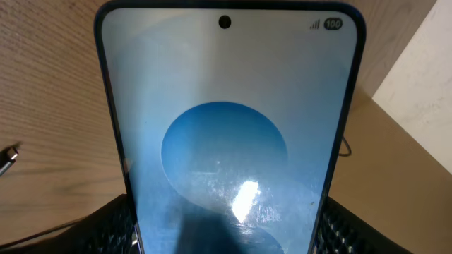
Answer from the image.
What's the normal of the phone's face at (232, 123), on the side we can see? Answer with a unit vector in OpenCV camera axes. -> x=-0.07, y=0.38, z=-0.92
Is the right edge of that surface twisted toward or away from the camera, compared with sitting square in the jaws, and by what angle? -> Toward by 3°.
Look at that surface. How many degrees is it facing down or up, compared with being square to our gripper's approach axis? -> Up by 4°.
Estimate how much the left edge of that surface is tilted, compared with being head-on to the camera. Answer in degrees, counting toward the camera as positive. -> -3
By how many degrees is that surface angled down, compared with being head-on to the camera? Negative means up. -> 21
